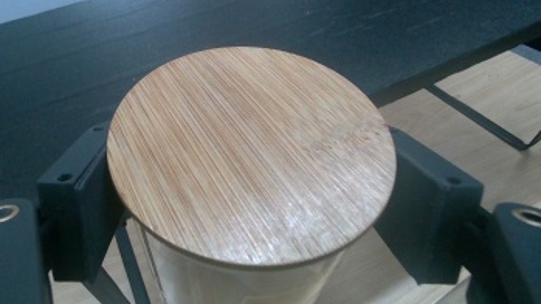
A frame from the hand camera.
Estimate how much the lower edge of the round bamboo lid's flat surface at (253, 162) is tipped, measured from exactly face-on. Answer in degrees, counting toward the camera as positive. 35
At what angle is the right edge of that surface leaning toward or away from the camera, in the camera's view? away by 5°
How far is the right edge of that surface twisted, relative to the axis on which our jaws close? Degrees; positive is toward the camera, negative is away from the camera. 1
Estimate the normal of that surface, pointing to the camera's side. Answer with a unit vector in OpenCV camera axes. (0.11, -0.60, -0.80)
